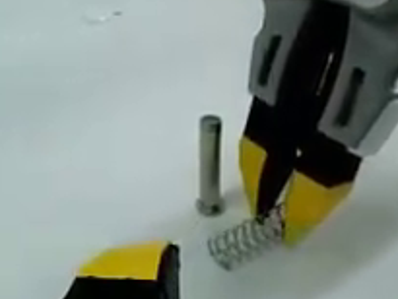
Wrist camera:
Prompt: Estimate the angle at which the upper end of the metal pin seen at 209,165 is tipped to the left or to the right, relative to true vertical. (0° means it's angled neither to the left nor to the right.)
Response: 1 degree right.

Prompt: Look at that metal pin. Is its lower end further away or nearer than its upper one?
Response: Further away.

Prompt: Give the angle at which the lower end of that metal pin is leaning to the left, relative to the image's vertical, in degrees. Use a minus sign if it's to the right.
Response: 0

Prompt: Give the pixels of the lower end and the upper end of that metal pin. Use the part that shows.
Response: 210,214 and 210,115

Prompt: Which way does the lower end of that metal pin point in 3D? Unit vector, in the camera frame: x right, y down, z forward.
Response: (-0.01, 0.82, 0.57)

